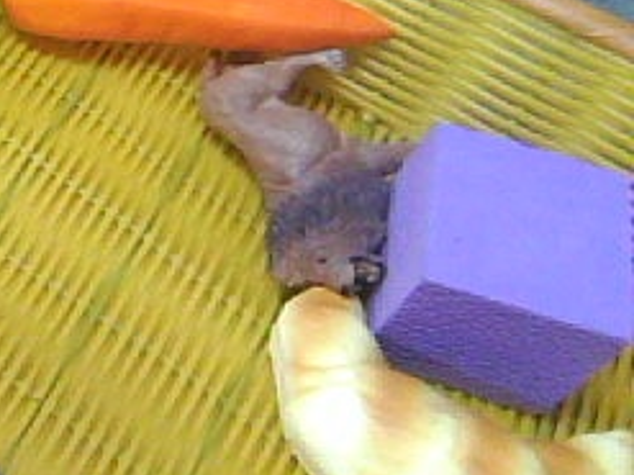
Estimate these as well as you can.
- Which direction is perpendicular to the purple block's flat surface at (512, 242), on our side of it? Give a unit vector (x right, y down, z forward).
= (0.31, -0.50, -0.81)
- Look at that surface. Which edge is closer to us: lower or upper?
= lower
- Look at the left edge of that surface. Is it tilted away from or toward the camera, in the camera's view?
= toward
